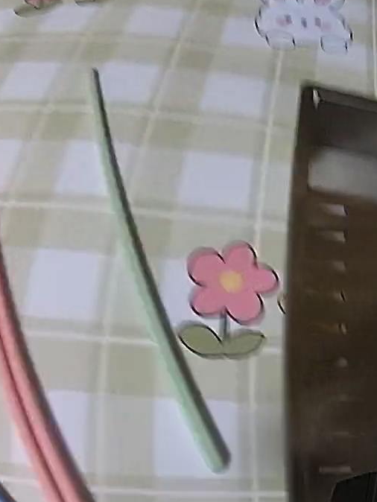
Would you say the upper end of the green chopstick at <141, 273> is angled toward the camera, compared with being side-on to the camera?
no

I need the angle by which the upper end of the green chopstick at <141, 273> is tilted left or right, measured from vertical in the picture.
18° left

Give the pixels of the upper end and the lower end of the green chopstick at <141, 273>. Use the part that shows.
<93, 68> and <224, 469>

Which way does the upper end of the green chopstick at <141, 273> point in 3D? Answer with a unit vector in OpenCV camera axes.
[-0.34, -0.85, 0.41]

